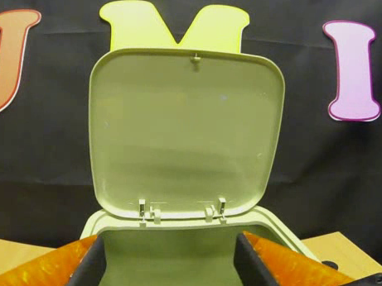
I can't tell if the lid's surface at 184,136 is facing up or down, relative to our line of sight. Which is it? Down.
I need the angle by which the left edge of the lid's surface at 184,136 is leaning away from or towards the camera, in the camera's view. Towards by 8°.
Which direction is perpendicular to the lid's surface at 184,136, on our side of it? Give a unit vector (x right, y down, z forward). x=0.16, y=0.32, z=-0.93
